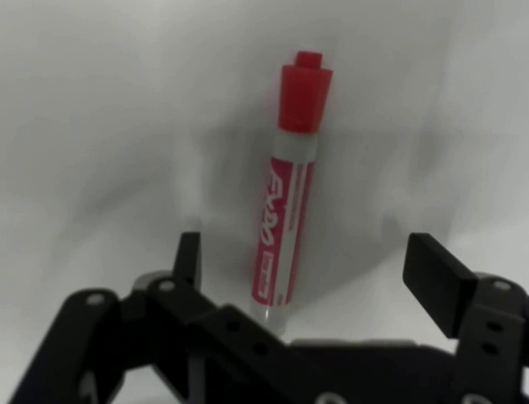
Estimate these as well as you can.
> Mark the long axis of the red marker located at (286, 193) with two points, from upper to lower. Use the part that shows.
(308, 51) and (266, 330)
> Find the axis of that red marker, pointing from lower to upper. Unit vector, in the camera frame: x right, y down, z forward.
(0.12, -0.92, -0.36)
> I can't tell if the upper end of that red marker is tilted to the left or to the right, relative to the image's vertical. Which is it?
right
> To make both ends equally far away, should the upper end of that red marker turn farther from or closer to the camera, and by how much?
turn it 22 degrees farther from the camera
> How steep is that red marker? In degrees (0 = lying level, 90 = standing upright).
0 degrees
